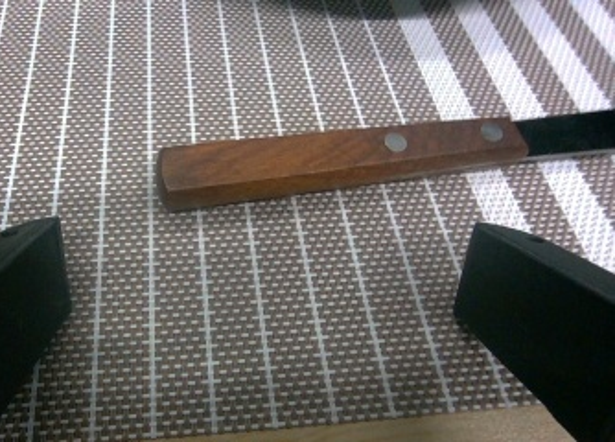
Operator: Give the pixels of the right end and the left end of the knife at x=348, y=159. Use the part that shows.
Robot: x=614, y=124 and x=157, y=184
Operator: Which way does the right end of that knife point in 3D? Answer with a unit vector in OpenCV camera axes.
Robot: x=0.94, y=-0.14, z=0.31
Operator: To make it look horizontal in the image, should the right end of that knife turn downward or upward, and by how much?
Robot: turn it downward by 7°
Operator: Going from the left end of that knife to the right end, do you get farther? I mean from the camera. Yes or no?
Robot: yes
